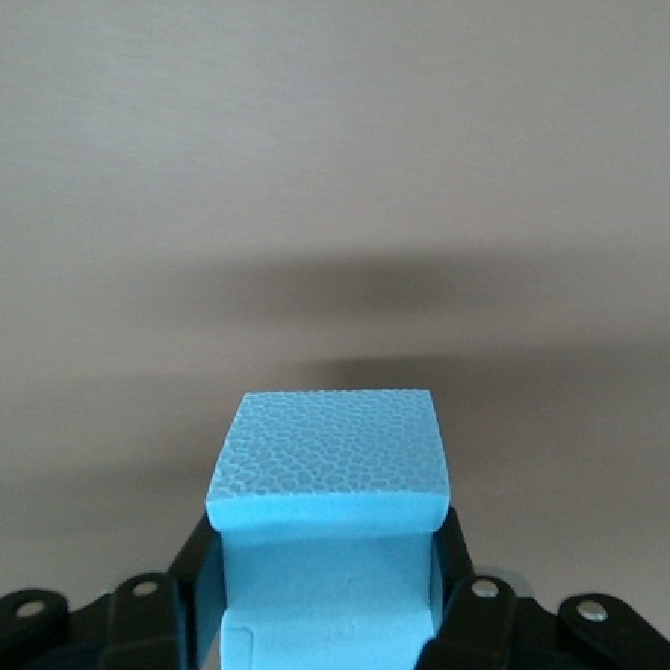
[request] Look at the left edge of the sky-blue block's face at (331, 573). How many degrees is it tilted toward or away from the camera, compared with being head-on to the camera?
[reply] Away by 1°.
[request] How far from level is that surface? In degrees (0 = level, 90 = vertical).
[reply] 7°.
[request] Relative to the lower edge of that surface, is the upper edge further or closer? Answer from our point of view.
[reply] Closer.
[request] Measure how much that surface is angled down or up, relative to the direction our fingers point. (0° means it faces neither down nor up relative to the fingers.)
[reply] Down by 3°.
